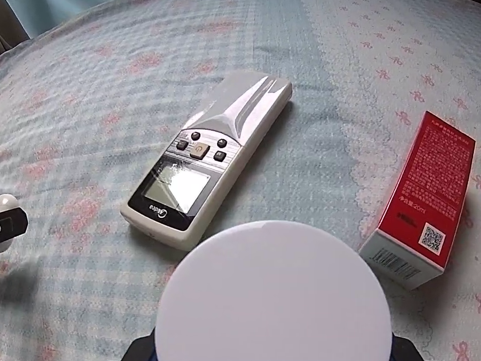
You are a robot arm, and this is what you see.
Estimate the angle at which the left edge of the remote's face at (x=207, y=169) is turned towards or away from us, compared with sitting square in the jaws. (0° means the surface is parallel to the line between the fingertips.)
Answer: 4° away from us
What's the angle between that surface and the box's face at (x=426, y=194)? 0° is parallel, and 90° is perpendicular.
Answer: 3°
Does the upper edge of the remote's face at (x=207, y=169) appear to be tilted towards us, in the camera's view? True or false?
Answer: False
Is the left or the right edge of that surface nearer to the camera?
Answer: The right edge
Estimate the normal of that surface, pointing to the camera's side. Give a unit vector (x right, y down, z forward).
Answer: (-0.15, -0.57, -0.81)
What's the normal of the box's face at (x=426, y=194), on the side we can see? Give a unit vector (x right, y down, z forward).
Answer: (-0.09, -0.55, -0.83)
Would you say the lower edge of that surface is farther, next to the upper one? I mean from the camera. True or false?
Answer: False
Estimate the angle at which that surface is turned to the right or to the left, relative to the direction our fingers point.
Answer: 1° to the left
